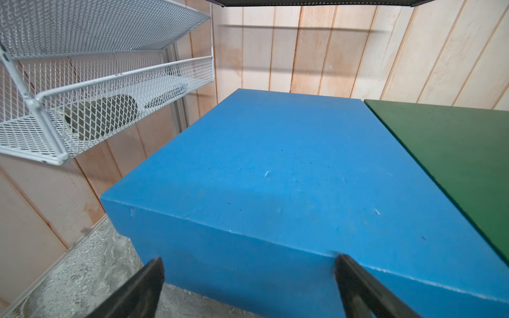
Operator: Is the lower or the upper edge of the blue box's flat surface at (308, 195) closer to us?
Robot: Lower.
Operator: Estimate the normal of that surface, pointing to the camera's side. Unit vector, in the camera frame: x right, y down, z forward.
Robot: [0.02, -0.84, -0.55]
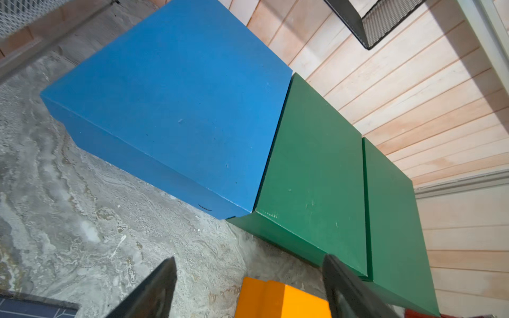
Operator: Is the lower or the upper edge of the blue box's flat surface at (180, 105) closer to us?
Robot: Lower.
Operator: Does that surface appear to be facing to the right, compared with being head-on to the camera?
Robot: Yes.
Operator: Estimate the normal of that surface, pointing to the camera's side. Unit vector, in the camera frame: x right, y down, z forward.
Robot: [0.52, -0.35, -0.78]
